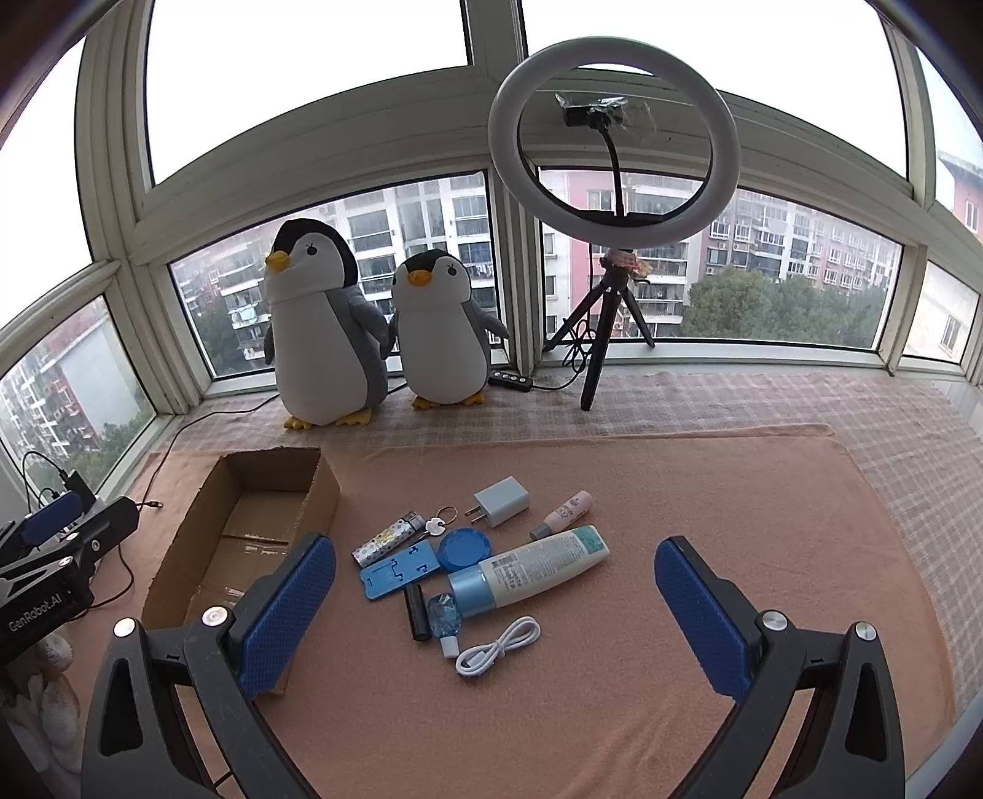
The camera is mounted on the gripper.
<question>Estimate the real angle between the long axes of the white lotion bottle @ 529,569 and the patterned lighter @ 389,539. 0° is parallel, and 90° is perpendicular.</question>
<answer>19°</answer>
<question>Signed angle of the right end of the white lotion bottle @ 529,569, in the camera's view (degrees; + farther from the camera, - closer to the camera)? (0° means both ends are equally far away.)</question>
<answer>16</answer>
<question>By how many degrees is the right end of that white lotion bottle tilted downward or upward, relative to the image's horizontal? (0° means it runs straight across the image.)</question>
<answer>Up by 23°</answer>
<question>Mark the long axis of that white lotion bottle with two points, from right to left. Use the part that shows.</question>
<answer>602,536 and 454,599</answer>
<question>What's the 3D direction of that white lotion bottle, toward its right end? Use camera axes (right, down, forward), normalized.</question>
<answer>[0.92, -0.25, 0.31]</answer>
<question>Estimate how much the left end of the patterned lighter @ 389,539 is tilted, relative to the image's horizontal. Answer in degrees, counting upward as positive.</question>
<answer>-34</answer>
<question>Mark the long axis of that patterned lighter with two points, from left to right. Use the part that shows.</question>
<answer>356,562 and 423,516</answer>
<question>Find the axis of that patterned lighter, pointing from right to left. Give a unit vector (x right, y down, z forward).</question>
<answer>[-0.74, 0.44, -0.51]</answer>
